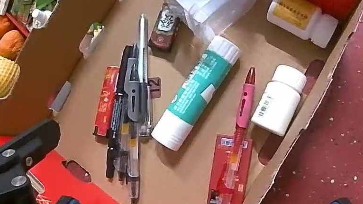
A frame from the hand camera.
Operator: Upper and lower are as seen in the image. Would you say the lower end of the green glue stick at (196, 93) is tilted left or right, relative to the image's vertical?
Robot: Left.
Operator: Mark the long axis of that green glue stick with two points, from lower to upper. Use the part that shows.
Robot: (163, 145) and (230, 41)
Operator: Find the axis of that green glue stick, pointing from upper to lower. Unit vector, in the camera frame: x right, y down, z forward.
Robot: x=-0.54, y=0.84, z=0.03
